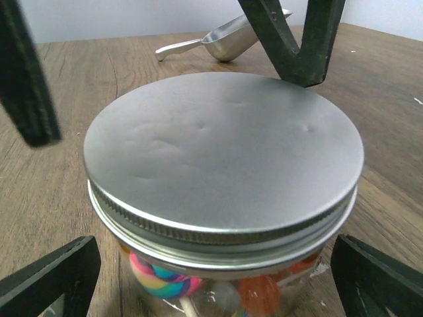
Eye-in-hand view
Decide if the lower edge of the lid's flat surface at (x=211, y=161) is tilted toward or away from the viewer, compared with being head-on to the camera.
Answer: toward the viewer
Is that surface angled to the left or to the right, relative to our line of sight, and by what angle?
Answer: to the right by 1°
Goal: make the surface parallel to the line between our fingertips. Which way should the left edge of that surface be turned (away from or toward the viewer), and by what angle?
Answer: turn it away from the viewer by 1°
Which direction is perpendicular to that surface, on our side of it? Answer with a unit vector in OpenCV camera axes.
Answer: [0.01, -0.72, -0.69]
